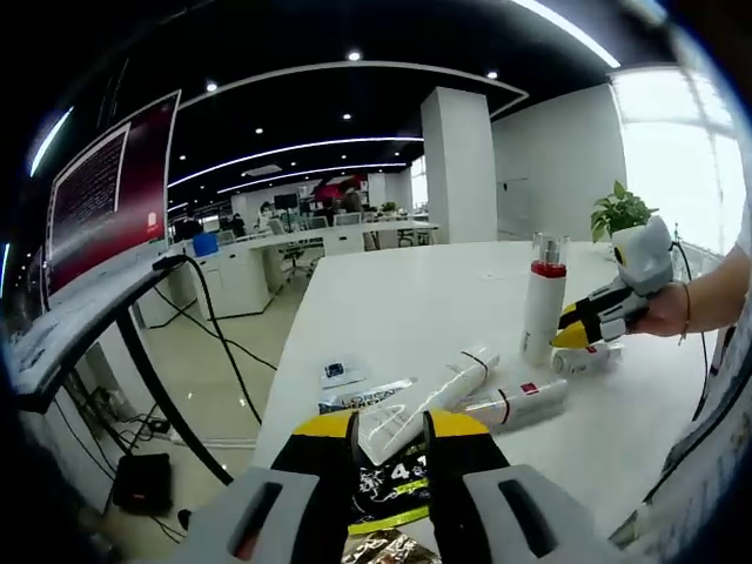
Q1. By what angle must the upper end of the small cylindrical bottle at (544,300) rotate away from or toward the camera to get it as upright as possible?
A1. turn it toward the camera by 3°

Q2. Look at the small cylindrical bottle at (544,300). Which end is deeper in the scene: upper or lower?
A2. lower

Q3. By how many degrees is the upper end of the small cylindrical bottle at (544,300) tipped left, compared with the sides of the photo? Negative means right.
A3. -9

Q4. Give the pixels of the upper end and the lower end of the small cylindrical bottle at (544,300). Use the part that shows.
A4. (551,234) and (530,365)

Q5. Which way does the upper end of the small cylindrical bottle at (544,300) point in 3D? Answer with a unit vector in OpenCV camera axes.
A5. [-0.04, -0.97, -0.25]

